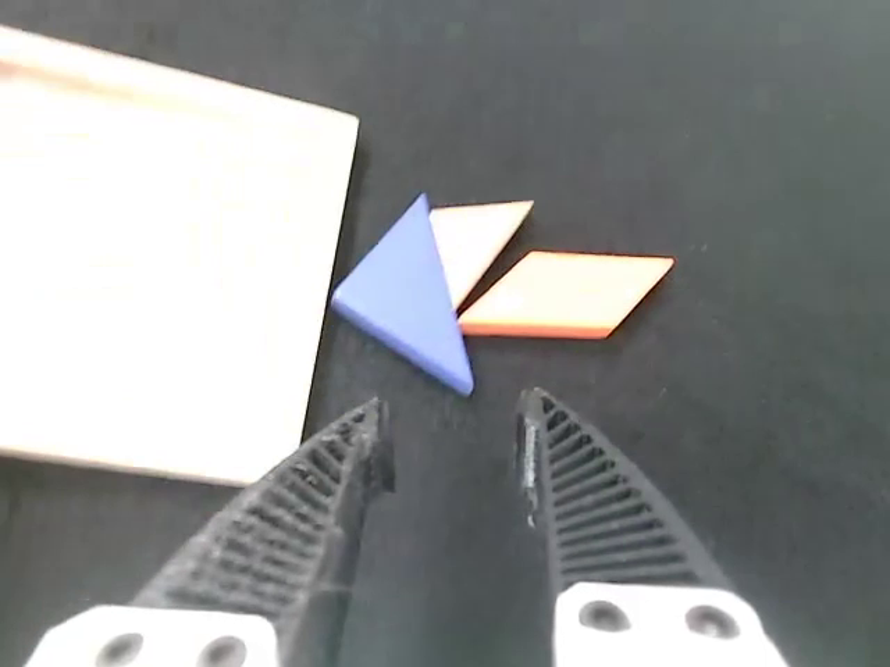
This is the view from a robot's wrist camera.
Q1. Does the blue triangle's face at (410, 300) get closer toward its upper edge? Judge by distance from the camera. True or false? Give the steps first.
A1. Normal (right, down, forward): [0.18, -0.44, -0.88]
Result: false

